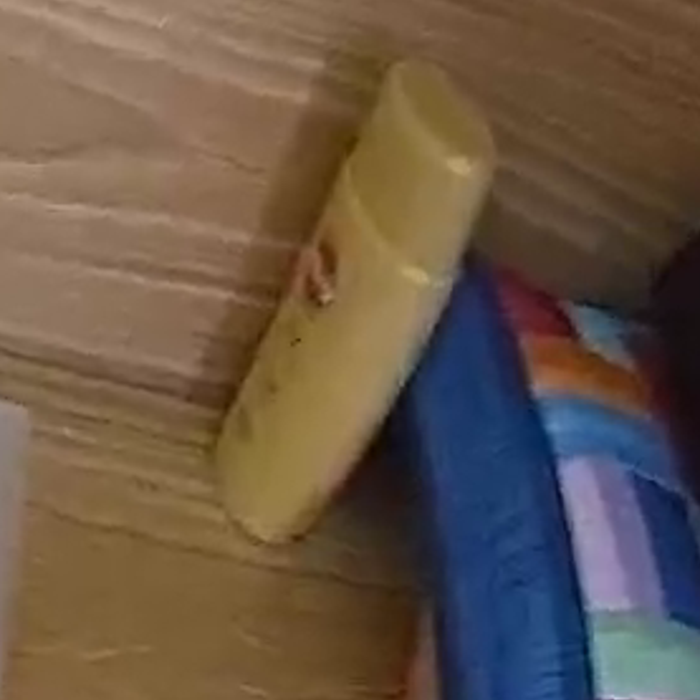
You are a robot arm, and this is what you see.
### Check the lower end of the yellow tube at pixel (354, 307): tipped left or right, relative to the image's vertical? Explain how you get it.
Ends: lower (241, 533); upper (448, 74)
Result: Left

